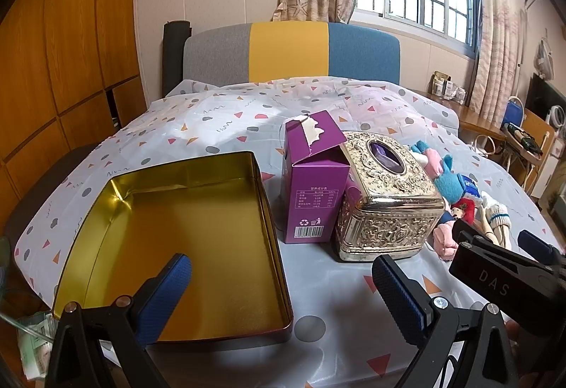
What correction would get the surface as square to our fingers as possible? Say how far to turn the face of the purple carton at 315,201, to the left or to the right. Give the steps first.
Normal (right, down, forward): (0.08, 0.63, -0.77)
Fingers: (-0.02, -0.28, 0.96)
Result: Turn it left by 4°
